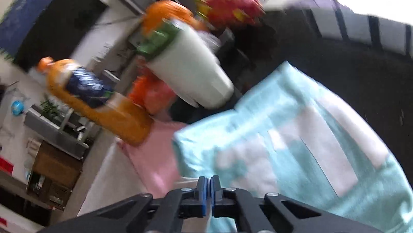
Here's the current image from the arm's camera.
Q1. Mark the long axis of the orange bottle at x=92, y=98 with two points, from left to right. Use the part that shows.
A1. x=40, y=60 and x=148, y=134

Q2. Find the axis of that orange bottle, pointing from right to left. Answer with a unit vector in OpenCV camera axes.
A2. [-0.64, -0.54, -0.55]

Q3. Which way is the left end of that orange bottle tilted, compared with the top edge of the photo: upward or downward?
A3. upward

